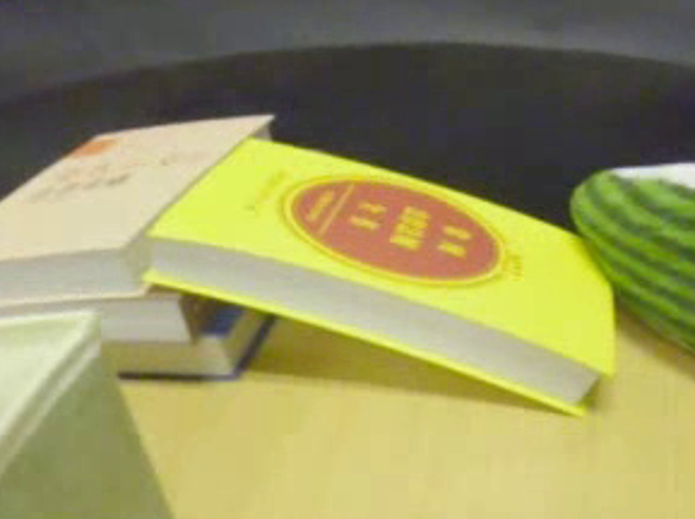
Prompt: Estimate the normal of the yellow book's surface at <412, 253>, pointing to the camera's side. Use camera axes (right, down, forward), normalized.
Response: x=0.26, y=-0.82, z=-0.52

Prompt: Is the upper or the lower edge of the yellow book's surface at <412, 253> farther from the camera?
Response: The upper edge.

